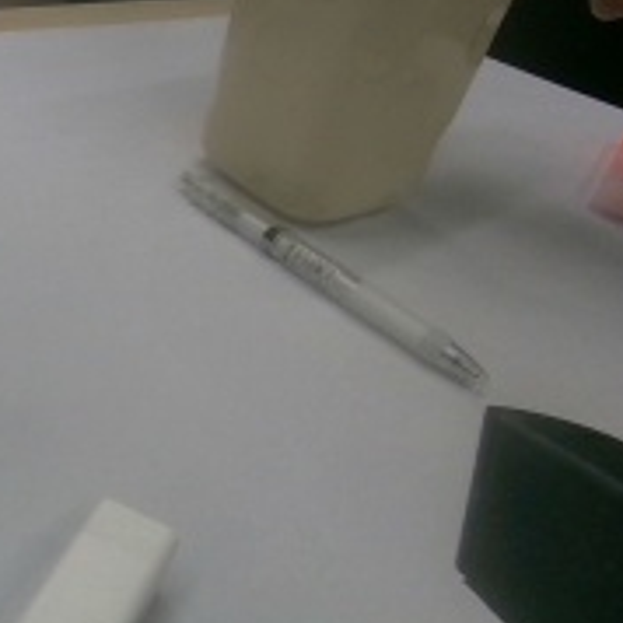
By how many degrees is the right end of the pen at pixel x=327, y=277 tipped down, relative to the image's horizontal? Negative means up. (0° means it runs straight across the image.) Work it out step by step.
Ends: right x=486, y=383; left x=181, y=180
Result: 34
